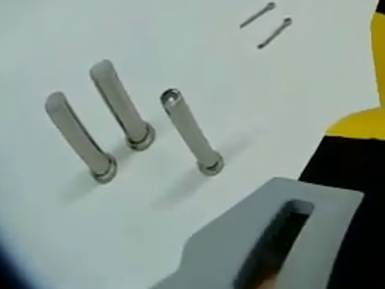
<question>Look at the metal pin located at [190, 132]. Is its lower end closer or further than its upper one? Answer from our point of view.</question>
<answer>further</answer>
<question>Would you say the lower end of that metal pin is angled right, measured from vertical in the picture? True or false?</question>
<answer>true</answer>
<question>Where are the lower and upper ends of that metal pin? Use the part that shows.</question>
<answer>[217, 172] and [167, 90]</answer>
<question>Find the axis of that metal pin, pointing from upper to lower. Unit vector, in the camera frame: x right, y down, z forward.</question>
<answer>(0.36, 0.58, 0.73)</answer>
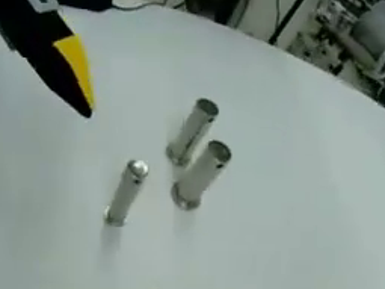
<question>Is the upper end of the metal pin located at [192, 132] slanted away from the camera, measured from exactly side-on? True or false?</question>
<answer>false</answer>
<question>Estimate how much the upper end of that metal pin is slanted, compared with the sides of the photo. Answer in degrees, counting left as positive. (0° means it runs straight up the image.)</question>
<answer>-33</answer>
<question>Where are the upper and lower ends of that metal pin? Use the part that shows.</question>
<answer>[212, 101] and [172, 162]</answer>
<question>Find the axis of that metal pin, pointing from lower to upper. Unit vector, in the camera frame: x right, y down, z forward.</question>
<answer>(0.43, -0.62, -0.66)</answer>
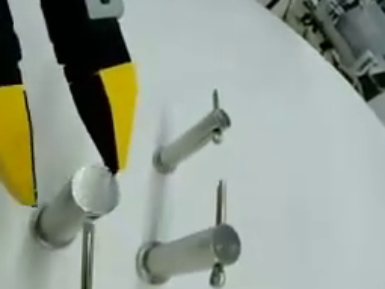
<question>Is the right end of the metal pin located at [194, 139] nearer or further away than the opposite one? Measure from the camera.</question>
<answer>nearer</answer>
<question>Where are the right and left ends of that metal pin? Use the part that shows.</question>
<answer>[232, 112] and [155, 166]</answer>
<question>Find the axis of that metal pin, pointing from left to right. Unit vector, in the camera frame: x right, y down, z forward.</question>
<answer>(0.62, -0.43, -0.66)</answer>
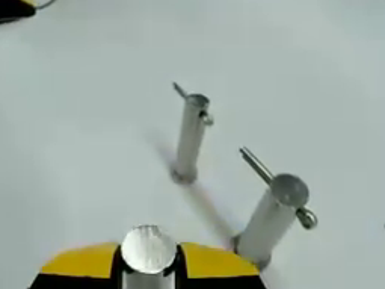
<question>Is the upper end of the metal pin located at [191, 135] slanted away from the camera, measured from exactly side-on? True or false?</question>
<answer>false</answer>
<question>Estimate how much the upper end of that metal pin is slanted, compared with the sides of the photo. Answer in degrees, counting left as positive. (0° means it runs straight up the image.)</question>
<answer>-12</answer>
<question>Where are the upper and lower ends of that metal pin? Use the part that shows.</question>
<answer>[200, 88] and [181, 182]</answer>
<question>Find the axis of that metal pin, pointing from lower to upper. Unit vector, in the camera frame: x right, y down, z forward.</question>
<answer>(0.15, -0.72, -0.68)</answer>
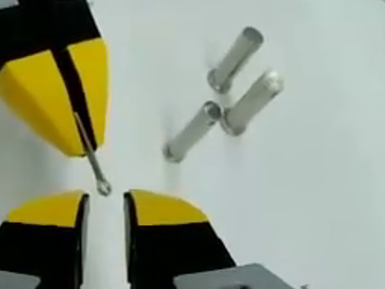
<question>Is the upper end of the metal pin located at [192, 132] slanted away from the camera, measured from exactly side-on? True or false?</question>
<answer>false</answer>
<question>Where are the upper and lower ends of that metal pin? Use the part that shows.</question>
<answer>[218, 105] and [165, 158]</answer>
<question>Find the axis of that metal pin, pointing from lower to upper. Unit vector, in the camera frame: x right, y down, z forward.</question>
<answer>(0.44, -0.41, -0.80)</answer>
